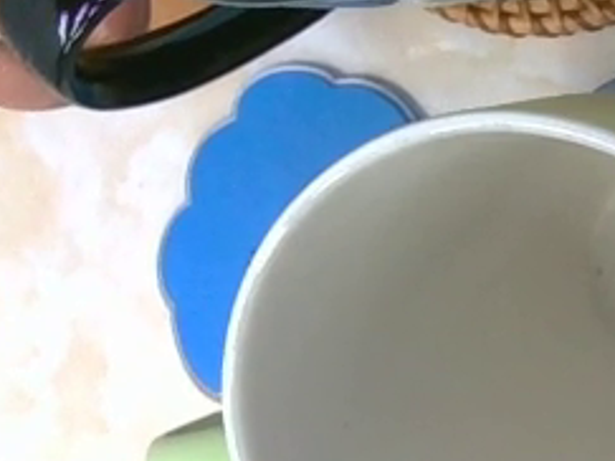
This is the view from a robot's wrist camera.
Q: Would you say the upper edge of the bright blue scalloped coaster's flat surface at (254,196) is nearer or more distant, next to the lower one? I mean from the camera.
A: nearer
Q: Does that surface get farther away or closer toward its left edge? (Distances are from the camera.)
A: farther away
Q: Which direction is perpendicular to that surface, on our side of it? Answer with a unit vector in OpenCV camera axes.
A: x=-0.56, y=0.17, z=-0.81
